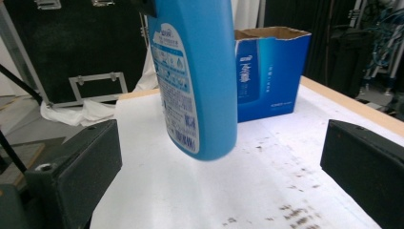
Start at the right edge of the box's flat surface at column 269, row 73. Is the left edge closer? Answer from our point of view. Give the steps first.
Normal (right, down, forward): (0.24, 0.50, -0.83)
Result: Yes.
